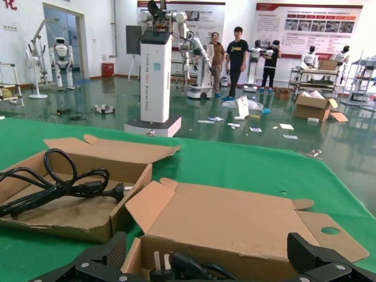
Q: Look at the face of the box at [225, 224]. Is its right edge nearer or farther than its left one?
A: farther
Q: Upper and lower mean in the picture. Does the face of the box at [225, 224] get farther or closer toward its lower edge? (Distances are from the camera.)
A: closer
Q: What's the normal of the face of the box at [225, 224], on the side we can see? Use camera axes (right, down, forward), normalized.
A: [0.11, -0.98, -0.16]
